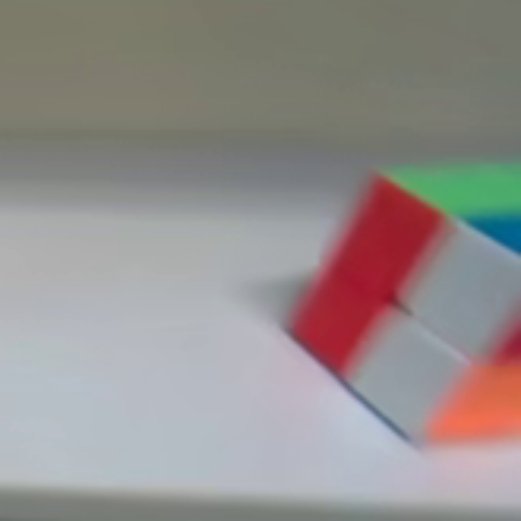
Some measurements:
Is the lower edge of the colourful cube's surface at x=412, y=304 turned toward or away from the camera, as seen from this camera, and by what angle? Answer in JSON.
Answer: {"direction": "away", "degrees": 7}
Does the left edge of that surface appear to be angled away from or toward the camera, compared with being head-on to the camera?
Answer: Away.
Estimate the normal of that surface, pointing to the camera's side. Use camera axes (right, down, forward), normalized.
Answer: x=-0.79, y=0.07, z=-0.61
